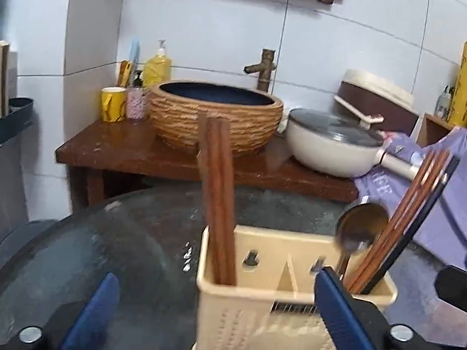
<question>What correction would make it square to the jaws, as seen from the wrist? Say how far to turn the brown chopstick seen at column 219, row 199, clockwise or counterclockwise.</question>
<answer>Turn it 5° clockwise</answer>
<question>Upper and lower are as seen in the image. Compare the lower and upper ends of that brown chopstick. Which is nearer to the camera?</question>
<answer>The upper end</answer>
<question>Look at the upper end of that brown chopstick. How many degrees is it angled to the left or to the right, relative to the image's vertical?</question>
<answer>4° to the left</answer>
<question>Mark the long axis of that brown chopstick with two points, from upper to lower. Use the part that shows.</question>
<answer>column 212, row 112 and column 225, row 286</answer>
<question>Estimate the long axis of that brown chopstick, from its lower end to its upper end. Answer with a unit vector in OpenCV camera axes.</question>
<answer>x=-0.06, y=-0.98, z=-0.20</answer>
